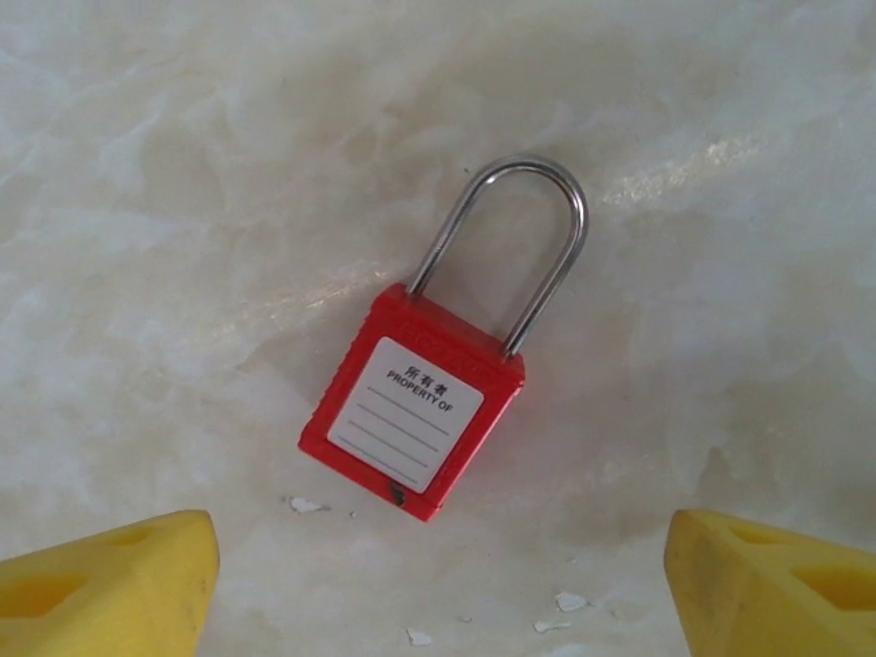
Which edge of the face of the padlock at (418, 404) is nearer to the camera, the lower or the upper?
Upper.

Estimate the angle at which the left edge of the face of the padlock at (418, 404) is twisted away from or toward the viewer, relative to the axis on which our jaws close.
7° away.

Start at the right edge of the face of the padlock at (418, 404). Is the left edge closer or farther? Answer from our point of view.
Farther.

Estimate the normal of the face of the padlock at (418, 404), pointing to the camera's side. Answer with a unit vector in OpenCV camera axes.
[-0.13, 0.22, -0.97]

